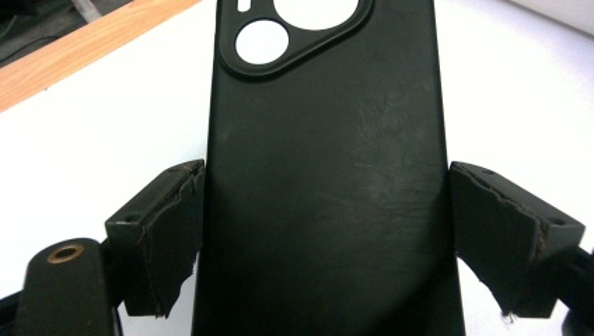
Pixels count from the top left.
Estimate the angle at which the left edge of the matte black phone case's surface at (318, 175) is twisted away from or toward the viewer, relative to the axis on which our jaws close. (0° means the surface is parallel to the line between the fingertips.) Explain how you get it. Normal (right, down, forward): x=0.02, y=-0.18, z=-0.98
Line between the fingertips: x=1.00, y=0.00, z=0.00
Result: Toward the viewer by 1 degree
